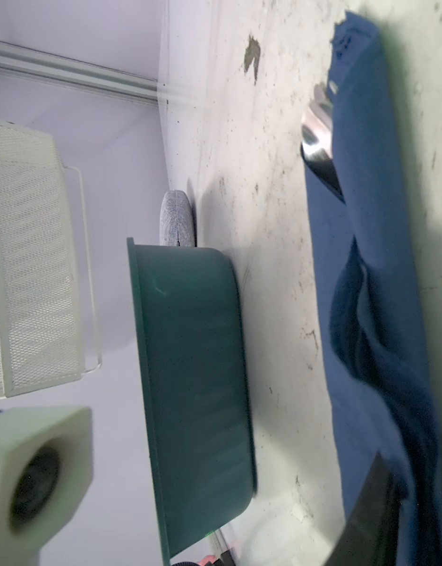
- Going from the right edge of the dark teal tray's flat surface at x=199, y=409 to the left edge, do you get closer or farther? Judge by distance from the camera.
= closer
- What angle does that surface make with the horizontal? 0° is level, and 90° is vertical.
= 79 degrees
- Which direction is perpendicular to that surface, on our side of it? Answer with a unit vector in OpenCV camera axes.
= (0.36, 0.03, -0.93)
